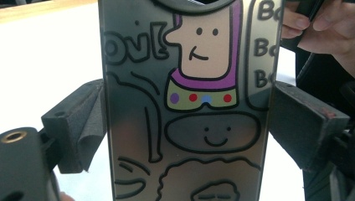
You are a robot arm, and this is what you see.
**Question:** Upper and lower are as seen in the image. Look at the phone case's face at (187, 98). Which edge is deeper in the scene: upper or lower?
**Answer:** Lower.

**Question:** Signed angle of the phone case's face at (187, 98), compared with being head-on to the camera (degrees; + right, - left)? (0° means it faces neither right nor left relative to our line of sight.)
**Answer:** 6

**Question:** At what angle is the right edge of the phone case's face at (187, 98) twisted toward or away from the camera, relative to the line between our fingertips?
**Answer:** Away by 3°.

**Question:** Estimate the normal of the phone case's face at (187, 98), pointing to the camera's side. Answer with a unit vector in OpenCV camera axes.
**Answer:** (0.05, 0.20, -0.98)

